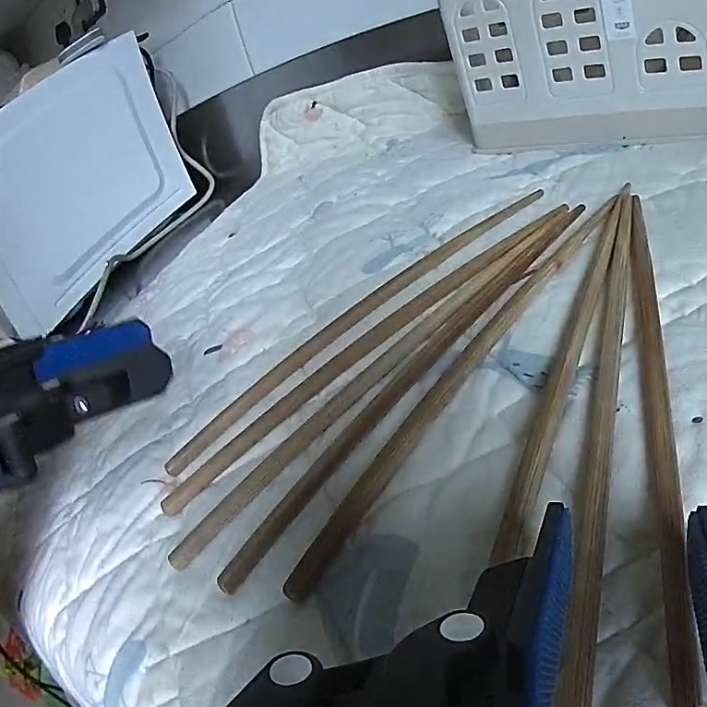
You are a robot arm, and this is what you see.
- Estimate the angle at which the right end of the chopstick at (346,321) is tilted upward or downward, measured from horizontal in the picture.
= up by 37 degrees
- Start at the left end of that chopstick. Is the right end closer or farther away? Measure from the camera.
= farther away
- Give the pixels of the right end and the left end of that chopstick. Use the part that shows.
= (542,189) and (167,471)
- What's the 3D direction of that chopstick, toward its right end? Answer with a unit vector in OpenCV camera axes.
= (0.79, -0.59, 0.19)
